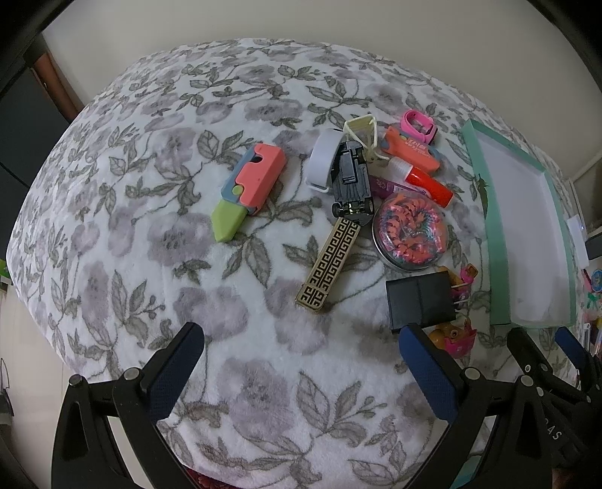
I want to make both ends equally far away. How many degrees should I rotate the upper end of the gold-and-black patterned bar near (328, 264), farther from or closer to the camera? Turn it closer to the camera by 18 degrees.
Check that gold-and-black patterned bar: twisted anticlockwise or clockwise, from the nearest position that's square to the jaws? Clockwise.
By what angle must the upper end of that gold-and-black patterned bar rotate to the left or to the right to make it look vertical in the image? Turn it to the left by 27 degrees.
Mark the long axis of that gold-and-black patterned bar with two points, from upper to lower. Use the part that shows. (350, 221) and (305, 307)
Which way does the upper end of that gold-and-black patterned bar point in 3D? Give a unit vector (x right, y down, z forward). [0.47, -0.82, 0.31]
